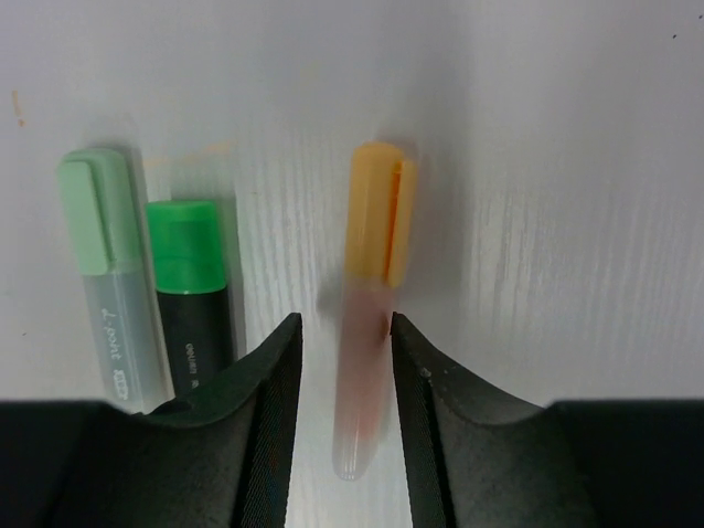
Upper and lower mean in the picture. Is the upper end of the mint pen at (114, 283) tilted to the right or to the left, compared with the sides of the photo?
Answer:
to the left
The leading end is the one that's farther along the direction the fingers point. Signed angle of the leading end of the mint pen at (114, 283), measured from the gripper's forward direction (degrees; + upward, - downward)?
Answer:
55
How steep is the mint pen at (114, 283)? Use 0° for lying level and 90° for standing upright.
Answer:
2°
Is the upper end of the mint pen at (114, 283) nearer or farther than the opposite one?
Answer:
nearer
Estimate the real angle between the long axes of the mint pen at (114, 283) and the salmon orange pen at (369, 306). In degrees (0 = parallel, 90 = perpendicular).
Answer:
9°
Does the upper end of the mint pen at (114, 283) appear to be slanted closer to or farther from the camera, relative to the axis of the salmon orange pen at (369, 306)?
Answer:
farther from the camera
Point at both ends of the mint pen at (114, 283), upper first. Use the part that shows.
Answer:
(89, 148) and (140, 414)
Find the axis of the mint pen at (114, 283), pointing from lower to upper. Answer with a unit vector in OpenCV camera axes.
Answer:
[-0.05, -0.97, -0.25]
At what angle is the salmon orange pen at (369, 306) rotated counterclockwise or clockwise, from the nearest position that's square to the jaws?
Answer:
6° clockwise
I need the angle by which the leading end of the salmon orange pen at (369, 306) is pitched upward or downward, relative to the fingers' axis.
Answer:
61° upward
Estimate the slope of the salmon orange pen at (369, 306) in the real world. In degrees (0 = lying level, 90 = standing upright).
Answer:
6°
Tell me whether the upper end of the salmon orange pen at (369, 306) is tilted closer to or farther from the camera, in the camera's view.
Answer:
closer to the camera
